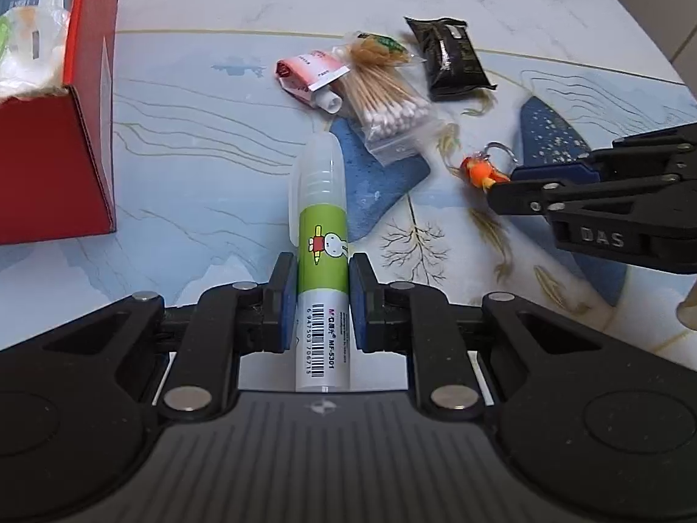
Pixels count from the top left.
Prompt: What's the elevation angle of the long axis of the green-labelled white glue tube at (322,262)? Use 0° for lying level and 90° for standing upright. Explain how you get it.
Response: Ends: lower (321,391); upper (322,131)
Axis, upper to lower (right, down, forward): x=0.03, y=0.86, z=-0.51
Up: x=0.25, y=-0.40, z=-0.88
Result: 6°

